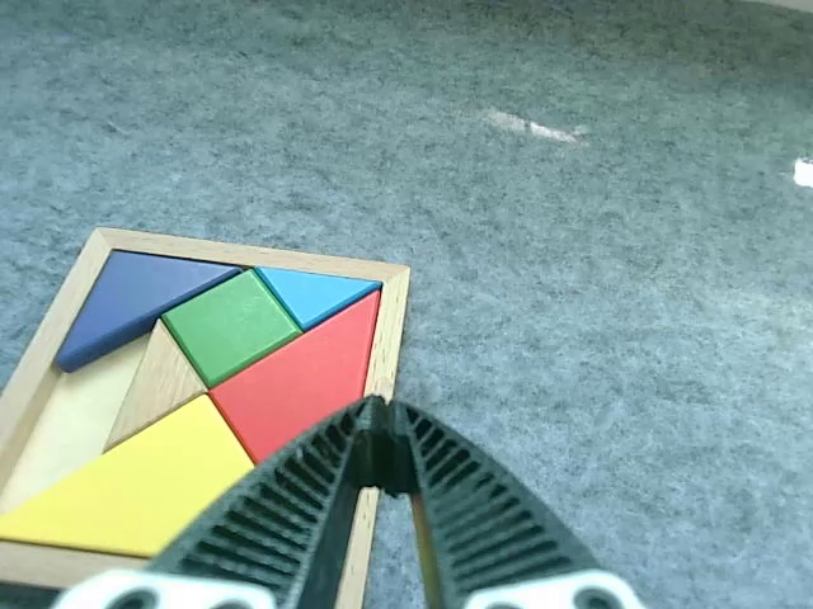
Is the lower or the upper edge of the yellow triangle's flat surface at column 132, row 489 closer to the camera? The lower edge.
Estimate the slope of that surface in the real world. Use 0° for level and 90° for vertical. 1°.
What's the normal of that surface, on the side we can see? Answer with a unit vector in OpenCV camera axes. (0.05, -0.56, -0.83)
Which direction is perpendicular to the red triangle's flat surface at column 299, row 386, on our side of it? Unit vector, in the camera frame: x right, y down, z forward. (0.06, -0.56, -0.83)
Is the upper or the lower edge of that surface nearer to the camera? The lower edge.
